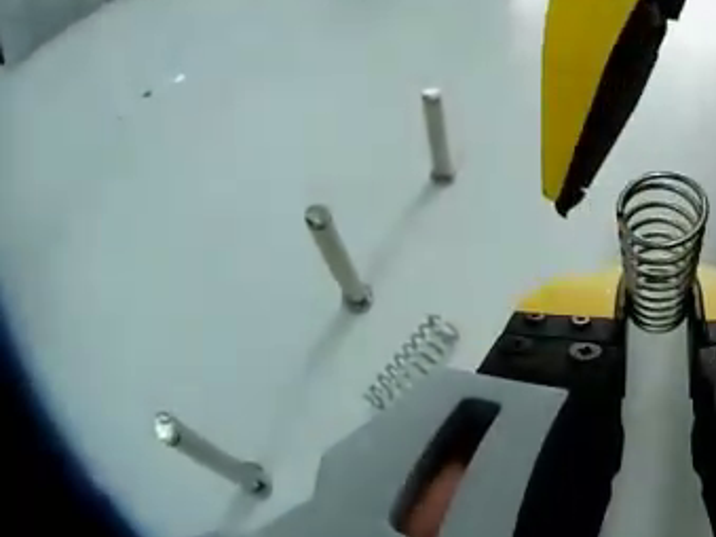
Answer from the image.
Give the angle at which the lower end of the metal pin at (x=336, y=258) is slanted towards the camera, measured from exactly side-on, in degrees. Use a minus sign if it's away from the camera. -47
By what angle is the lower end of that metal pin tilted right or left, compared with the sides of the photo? 27° right
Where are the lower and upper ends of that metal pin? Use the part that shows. (x=364, y=309) and (x=312, y=205)
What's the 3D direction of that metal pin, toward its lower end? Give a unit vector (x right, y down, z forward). (0.28, 0.60, 0.75)
